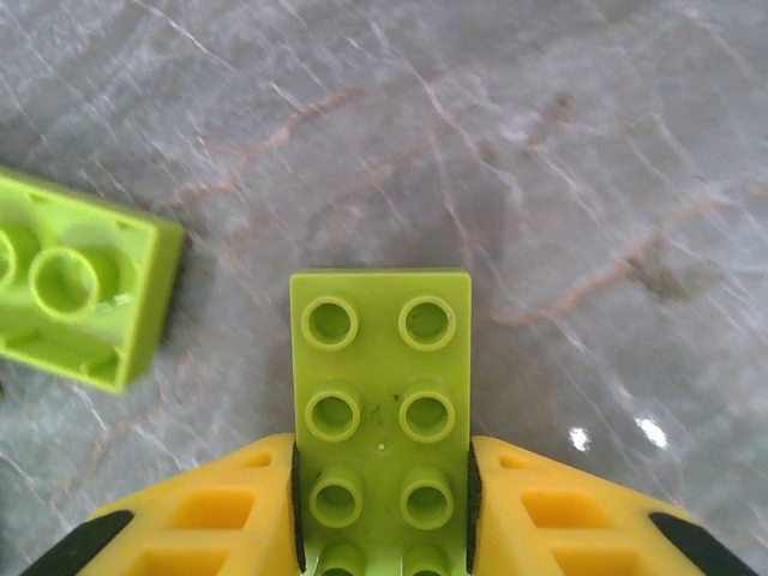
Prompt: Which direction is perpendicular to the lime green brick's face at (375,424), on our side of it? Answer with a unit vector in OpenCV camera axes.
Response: (-0.04, 0.11, -0.99)

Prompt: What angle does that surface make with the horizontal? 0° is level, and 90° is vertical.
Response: 3 deg.

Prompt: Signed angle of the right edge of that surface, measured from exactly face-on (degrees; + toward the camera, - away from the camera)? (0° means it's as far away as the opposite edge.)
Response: 3

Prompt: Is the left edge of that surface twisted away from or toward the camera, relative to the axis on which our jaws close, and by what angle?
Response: Away by 1 deg.

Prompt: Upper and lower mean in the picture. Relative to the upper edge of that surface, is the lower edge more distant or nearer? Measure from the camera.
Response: More distant.

